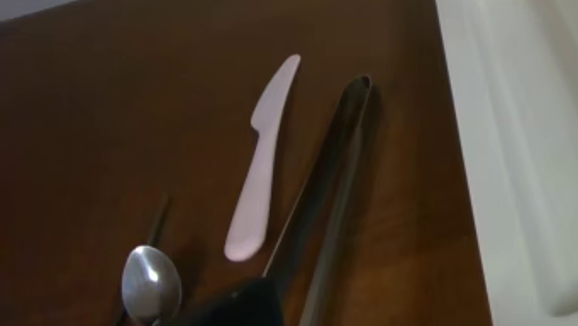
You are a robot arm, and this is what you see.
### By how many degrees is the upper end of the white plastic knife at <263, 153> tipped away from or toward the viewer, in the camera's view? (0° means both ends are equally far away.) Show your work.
Ends: upper <283, 52>; lower <242, 261>
Axis, lower to upper (right, down, forward): (0.08, -0.72, 0.69)
Result: 46 degrees away from the viewer.

